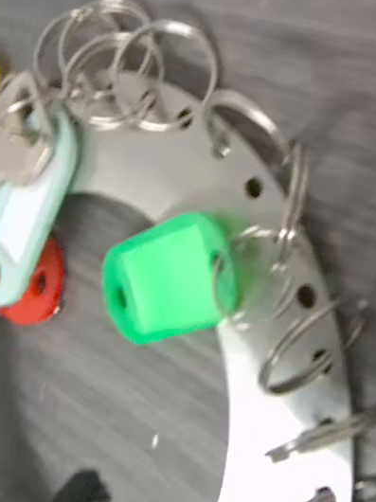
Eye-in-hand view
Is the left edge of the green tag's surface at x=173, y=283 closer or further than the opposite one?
further
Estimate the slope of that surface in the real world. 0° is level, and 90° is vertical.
8°
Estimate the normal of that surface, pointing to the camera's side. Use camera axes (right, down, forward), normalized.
[-0.74, 0.18, -0.65]
